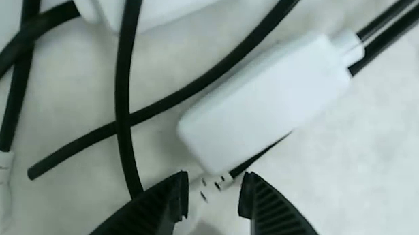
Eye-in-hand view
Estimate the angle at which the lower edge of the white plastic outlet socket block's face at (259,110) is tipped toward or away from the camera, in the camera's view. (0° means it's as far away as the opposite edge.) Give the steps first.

Normal (right, down, forward): (-0.07, 0.32, -0.94)
Result: Away from the camera by 17 deg.

